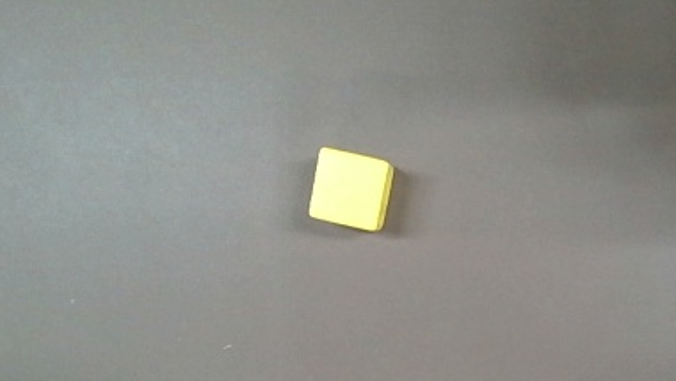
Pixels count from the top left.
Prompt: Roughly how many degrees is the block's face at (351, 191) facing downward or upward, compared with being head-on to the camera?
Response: Upward by 2°

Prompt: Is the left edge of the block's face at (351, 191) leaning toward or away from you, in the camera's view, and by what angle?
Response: Away from me by 7°

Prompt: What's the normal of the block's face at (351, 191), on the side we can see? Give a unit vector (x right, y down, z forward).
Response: [-0.13, -0.04, -0.99]

